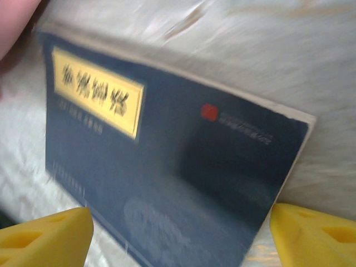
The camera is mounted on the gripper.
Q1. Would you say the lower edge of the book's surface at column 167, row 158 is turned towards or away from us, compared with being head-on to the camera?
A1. away

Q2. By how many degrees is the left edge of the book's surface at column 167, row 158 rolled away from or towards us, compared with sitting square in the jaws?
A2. 34° away

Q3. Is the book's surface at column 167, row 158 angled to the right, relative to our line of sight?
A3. no

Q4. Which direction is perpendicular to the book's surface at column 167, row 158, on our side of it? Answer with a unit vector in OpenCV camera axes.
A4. x=-0.56, y=0.15, z=-0.81

